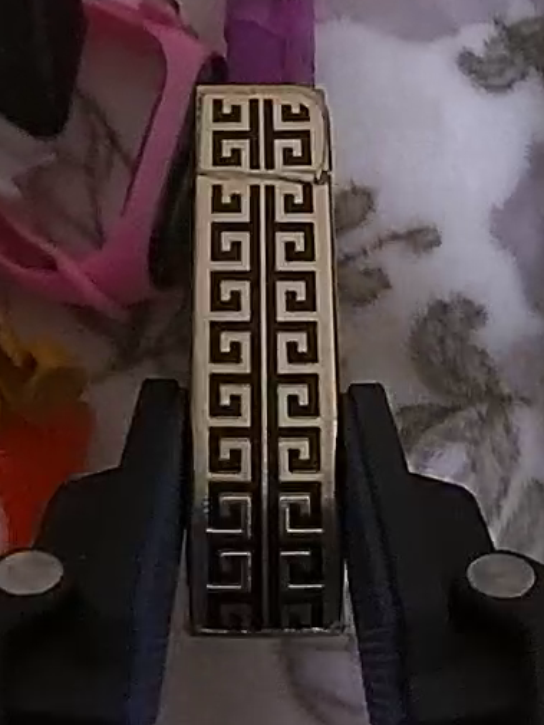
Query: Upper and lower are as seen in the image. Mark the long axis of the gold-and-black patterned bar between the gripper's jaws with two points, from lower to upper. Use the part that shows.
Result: (269,634) and (267,85)
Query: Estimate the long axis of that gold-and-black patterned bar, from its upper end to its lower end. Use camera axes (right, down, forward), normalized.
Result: [0.00, 0.97, -0.26]
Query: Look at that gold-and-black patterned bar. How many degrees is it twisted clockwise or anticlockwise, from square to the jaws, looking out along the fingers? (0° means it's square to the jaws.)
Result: 0°.
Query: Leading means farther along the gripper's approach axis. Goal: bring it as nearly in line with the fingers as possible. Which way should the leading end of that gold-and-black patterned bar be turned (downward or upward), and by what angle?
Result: Turn it 48° downward.
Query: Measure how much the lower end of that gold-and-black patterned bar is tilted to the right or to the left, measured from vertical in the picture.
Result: 0°.
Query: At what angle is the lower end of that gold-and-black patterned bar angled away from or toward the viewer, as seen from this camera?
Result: 17° toward the viewer.
